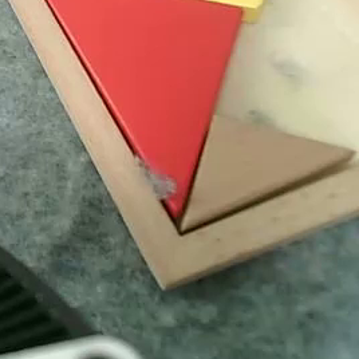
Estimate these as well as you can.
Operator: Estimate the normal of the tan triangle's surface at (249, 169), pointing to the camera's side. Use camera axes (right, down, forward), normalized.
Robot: x=0.08, y=-0.31, z=-0.95
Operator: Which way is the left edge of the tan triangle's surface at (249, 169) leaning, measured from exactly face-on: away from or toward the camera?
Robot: Toward.
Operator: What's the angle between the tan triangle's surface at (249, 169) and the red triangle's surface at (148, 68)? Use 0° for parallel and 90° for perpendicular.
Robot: 2 degrees.
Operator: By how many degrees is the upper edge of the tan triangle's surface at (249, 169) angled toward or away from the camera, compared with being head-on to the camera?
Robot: 20 degrees away.
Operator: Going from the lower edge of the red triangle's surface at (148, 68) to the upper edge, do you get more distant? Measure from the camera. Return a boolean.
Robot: True
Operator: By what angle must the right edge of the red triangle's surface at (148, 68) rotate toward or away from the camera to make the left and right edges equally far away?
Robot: Turn it 1 degree toward the camera.
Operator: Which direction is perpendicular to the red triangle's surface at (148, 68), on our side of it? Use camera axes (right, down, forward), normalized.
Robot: x=0.06, y=-0.34, z=-0.94
